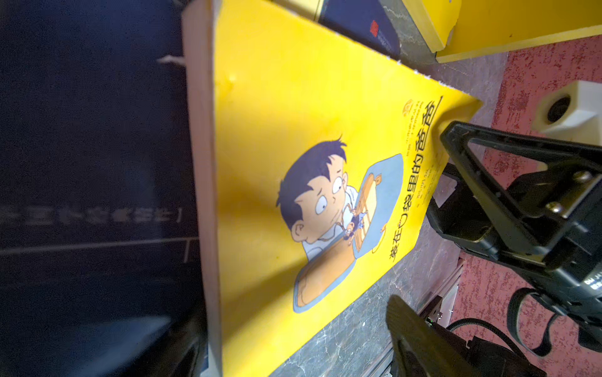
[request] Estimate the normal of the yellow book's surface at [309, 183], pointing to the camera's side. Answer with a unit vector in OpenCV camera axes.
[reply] [0.64, 0.33, -0.69]
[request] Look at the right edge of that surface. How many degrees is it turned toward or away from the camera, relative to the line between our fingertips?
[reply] away by 39 degrees
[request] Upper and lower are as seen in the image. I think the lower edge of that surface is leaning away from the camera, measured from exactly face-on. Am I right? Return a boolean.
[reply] true
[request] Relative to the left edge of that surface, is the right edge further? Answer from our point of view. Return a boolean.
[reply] true
